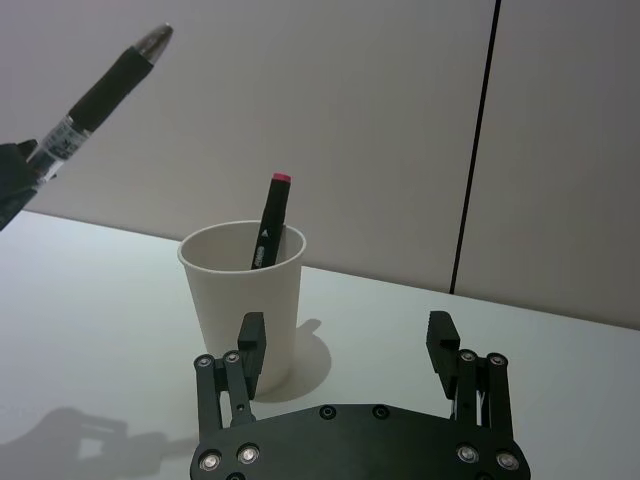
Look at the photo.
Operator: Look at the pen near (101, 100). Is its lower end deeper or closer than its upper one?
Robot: Deeper.
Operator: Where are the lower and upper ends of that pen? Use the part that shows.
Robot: (29, 178) and (170, 26)
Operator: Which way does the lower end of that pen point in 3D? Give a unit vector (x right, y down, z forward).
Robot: [-0.73, 0.68, 0.11]
